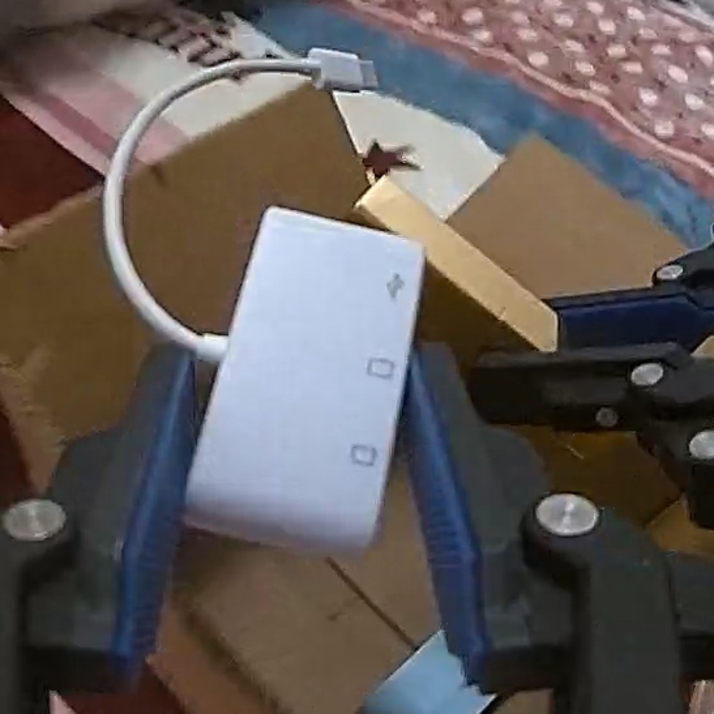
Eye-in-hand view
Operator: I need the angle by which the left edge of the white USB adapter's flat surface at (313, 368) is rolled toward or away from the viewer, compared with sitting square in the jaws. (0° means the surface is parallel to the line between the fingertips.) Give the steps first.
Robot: Normal (right, down, forward): (0.13, -0.42, -0.90)
Line between the fingertips: (1.00, -0.01, 0.09)
Result: 3° toward.
